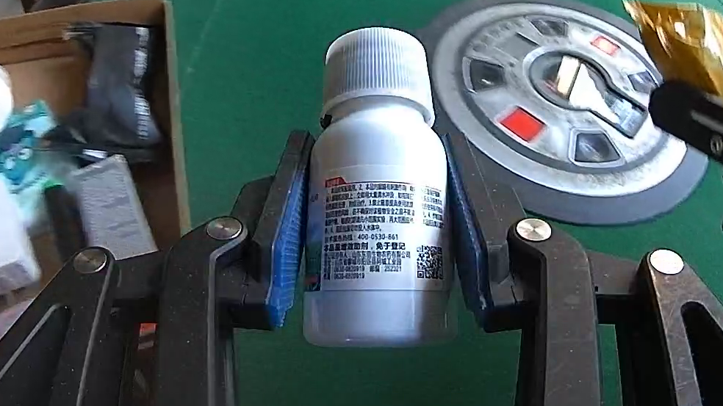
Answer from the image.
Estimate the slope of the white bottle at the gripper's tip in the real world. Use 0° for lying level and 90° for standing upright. 13 degrees
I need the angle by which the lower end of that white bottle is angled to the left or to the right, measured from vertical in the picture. 0 degrees
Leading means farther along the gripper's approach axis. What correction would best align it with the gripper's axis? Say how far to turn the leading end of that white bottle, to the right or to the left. 0 degrees
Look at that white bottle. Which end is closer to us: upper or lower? lower
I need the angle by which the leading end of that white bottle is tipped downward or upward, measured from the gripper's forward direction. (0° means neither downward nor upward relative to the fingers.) up by 35 degrees
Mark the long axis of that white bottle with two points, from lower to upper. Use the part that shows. (x=379, y=347) and (x=377, y=28)
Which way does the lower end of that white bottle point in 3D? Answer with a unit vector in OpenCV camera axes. (-0.01, 0.95, -0.33)
